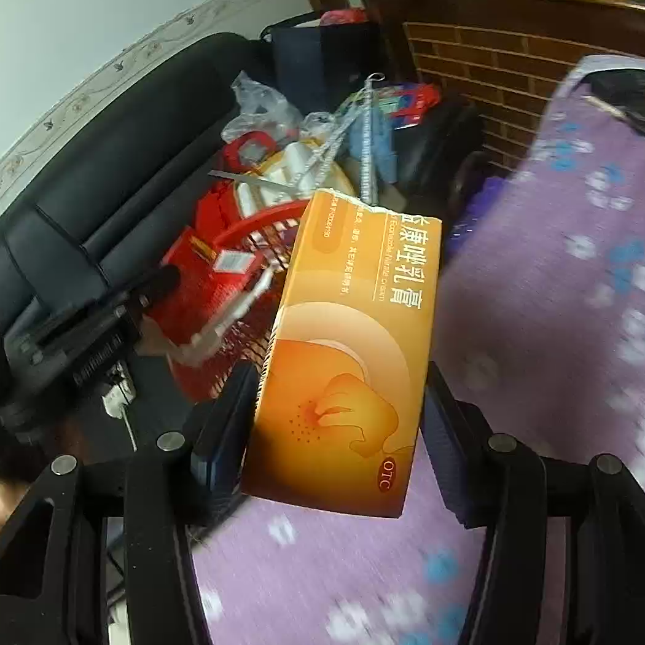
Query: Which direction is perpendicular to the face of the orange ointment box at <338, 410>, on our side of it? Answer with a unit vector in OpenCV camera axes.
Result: x=0.02, y=-0.21, z=-0.98
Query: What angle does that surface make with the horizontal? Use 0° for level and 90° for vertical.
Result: 30 degrees
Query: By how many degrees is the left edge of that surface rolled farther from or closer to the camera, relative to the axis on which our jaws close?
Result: 3 degrees closer
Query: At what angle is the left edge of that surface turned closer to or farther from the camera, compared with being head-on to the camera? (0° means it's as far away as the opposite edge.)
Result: 4 degrees closer
